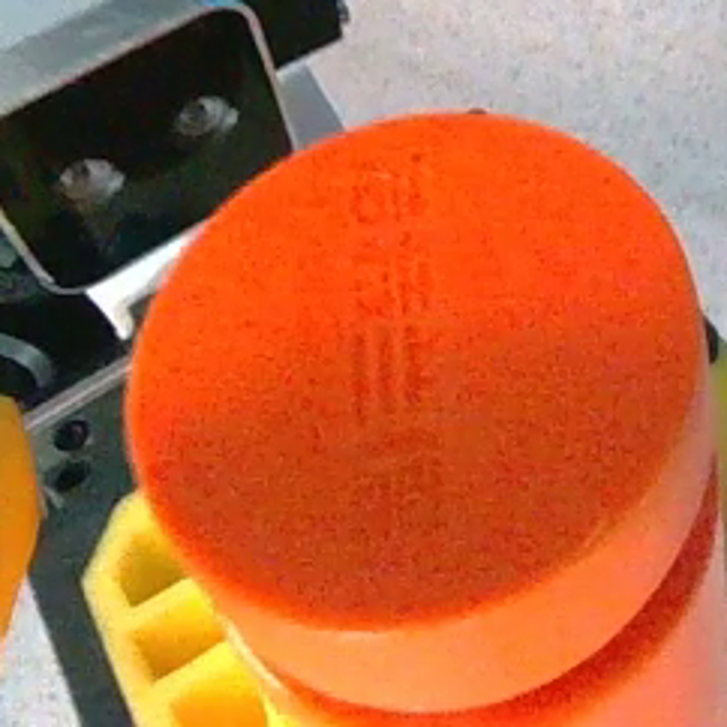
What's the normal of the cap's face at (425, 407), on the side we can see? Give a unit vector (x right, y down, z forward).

x=-0.21, y=-0.55, z=-0.81

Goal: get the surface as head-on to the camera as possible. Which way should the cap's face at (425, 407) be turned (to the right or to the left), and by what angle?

Turn it 11 deg to the right

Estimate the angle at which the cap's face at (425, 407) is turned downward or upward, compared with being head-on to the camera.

32 deg upward

